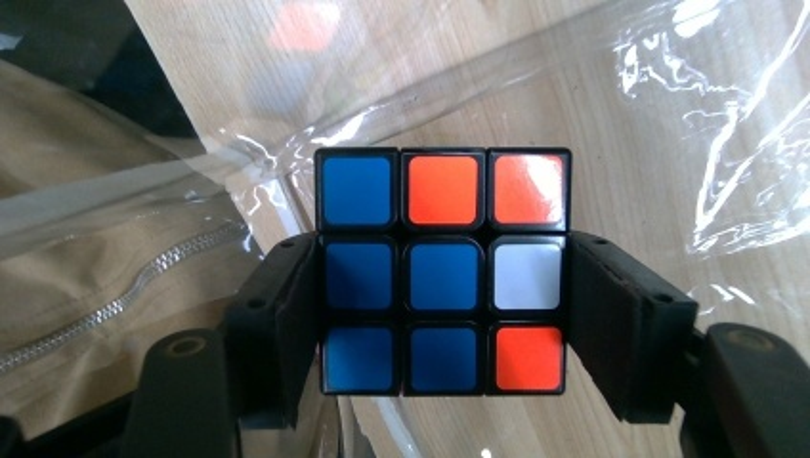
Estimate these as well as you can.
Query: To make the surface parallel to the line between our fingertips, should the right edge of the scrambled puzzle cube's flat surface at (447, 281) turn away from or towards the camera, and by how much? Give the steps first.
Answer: Normal (right, down, forward): (-0.02, 0.03, -1.00)
Line between the fingertips: (1.00, 0.01, 0.01)
Result: turn it 2° away from the camera
